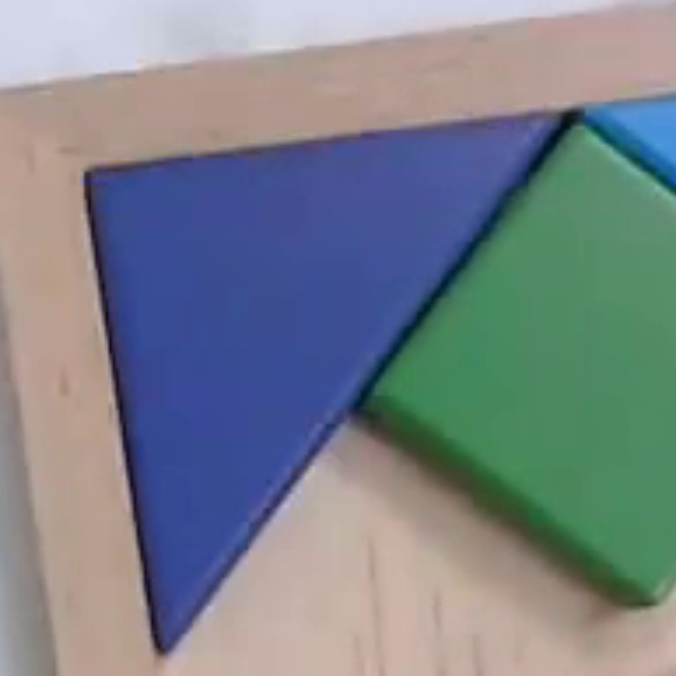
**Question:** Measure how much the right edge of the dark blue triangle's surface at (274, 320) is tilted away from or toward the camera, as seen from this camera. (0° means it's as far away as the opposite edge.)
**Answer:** 5° away from the camera.

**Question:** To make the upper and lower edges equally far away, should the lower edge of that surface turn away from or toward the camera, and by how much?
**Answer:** Turn it 12° away from the camera.

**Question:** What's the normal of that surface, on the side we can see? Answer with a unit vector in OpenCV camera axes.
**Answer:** [0.12, -0.20, -0.97]

